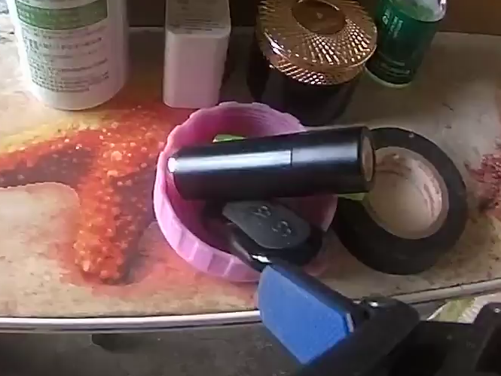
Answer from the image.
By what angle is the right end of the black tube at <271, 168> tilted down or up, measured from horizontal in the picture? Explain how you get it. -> Ends: right <373, 154>; left <169, 181>
Result: up by 7°
